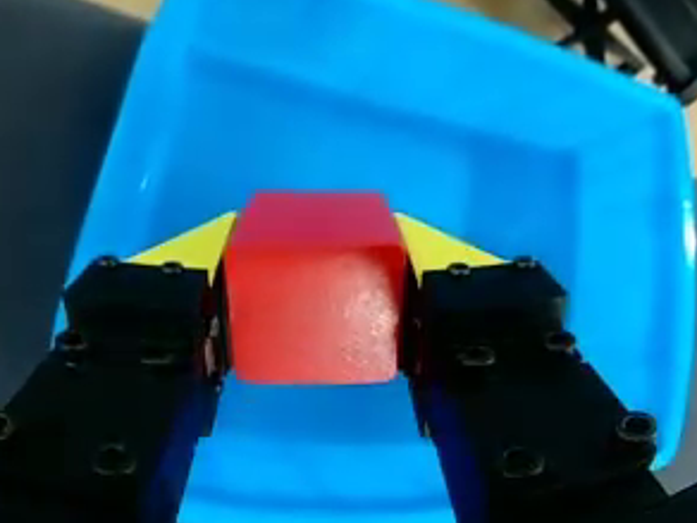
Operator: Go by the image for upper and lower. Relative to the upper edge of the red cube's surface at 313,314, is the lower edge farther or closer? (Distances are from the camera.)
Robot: Farther
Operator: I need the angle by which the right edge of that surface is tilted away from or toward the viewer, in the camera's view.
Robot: 4° away from the viewer
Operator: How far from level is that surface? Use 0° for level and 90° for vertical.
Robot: 18°
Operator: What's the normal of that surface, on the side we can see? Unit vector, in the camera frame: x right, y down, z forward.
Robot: [0.14, 0.19, -0.97]
